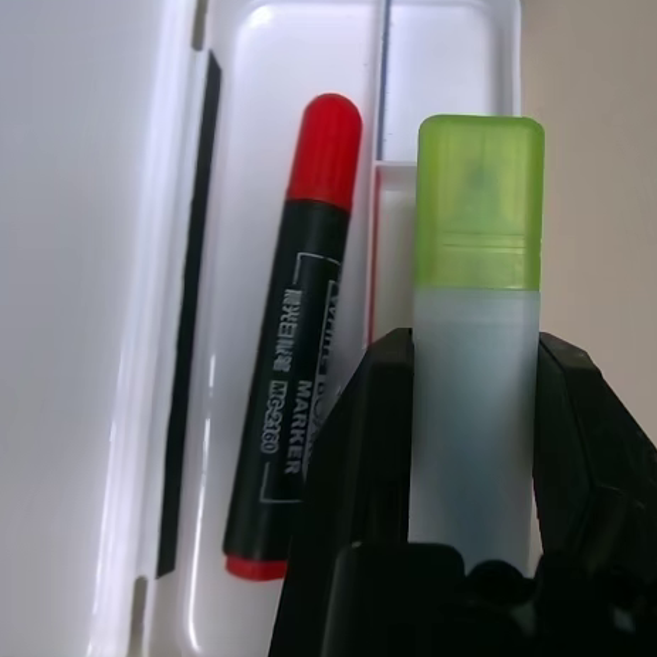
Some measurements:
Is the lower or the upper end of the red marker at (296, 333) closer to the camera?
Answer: The lower end
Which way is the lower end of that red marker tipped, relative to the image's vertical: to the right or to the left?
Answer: Left
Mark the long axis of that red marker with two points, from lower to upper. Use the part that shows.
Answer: (259, 580) and (334, 95)
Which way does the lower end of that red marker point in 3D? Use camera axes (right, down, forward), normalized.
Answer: (-0.14, 0.98, -0.15)
